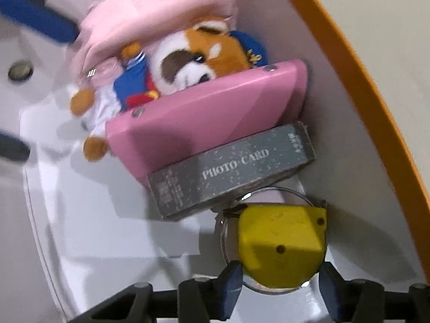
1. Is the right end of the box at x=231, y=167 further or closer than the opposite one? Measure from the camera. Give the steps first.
Ends: right x=309, y=139; left x=153, y=199
Axis, left to right (right, down, forward): x=0.93, y=-0.34, z=0.12
Result: further
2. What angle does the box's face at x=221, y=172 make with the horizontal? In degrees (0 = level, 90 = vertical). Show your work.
Normal (right, down, forward): x=0.01, y=-0.29, z=-0.96
Up: x=0.01, y=-0.32, z=-0.95
Result: 1 degree
